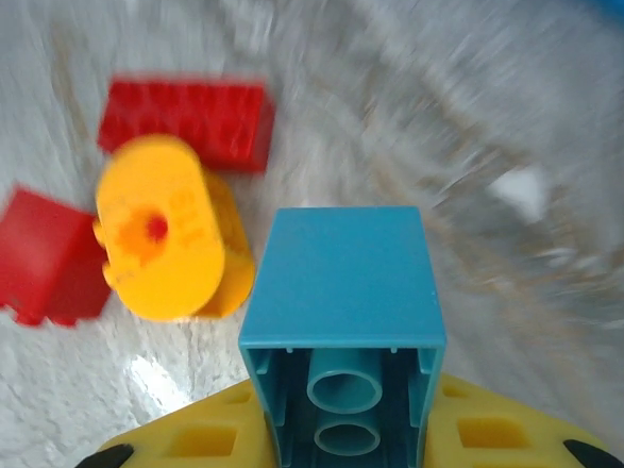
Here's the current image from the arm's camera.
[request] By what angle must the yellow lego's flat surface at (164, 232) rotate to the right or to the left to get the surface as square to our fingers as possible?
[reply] turn it right by 7°
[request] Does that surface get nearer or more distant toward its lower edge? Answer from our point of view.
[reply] nearer
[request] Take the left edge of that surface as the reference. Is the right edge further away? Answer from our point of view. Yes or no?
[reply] no
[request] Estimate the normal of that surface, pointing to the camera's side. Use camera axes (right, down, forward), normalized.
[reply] (-0.18, -0.23, -0.96)
